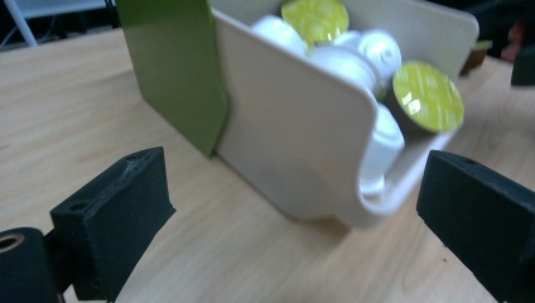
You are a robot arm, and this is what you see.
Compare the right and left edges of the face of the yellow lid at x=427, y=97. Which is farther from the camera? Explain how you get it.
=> Normal (right, down, forward): (0.23, -0.35, -0.91)
Result: right
